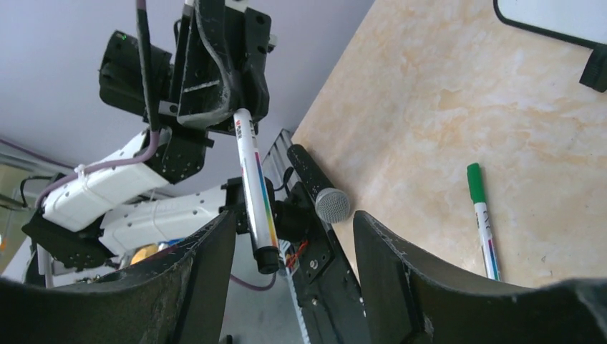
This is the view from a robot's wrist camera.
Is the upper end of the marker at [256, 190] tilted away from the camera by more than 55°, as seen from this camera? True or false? false
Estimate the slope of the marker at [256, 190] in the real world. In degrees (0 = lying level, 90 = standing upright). 10°
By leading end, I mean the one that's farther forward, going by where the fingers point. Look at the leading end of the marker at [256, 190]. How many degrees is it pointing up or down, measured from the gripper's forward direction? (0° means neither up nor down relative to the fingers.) 4° up
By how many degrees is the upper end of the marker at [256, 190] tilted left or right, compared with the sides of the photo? 11° left
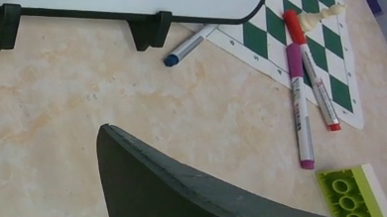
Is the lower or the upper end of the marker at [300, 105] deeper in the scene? the upper end
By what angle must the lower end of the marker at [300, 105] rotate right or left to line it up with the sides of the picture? turn it 7° left
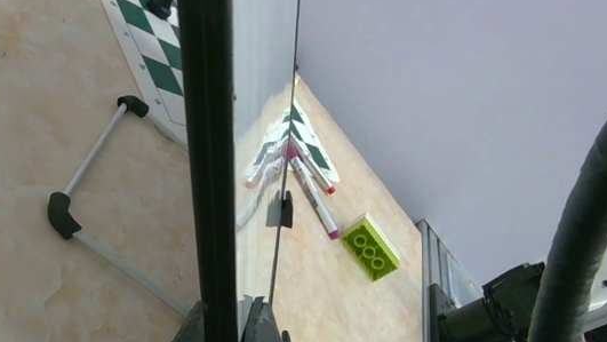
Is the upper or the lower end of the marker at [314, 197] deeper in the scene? the upper end
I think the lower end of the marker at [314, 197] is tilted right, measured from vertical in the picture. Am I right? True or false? true
